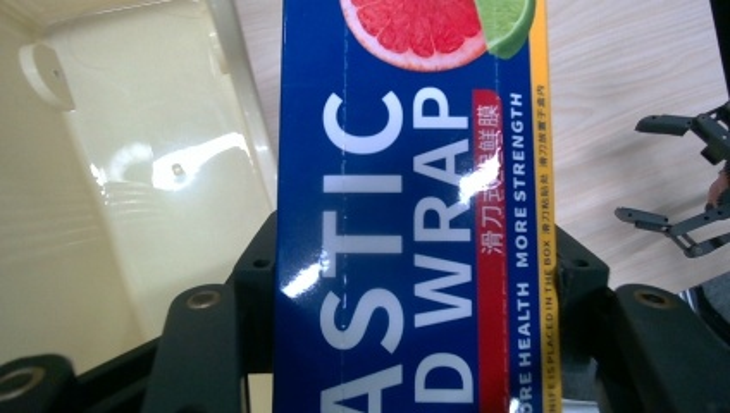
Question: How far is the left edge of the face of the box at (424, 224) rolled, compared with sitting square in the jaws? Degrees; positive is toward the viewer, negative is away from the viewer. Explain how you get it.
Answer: Normal (right, down, forward): (0.03, -0.06, -1.00)
Line between the fingertips: (1.00, 0.01, 0.00)
Result: 2

